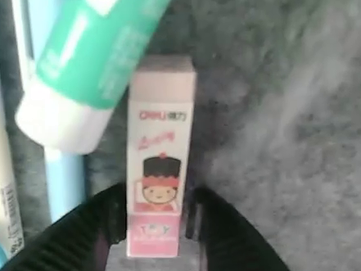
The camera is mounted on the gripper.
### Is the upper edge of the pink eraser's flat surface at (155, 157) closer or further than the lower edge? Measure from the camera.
Closer.

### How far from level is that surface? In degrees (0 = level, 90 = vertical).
2°.

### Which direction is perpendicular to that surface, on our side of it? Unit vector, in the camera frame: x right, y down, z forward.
(0.02, 0.51, -0.86)

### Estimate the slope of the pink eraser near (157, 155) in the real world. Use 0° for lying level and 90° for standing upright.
2°.

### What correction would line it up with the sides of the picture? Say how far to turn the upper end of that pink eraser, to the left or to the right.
Turn it left by 4°.

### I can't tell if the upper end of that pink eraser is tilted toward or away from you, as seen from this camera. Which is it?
Toward.

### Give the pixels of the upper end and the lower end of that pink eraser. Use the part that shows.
(164, 54) and (150, 258)

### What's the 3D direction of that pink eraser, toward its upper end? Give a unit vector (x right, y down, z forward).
(0.09, -0.86, -0.51)

